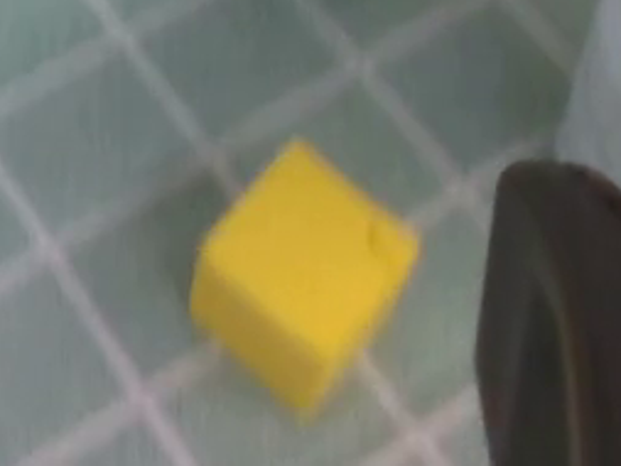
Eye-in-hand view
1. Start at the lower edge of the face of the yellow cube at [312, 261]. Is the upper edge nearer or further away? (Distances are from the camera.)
further away
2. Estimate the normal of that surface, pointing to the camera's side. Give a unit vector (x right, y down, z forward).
x=0.14, y=-0.39, z=-0.91
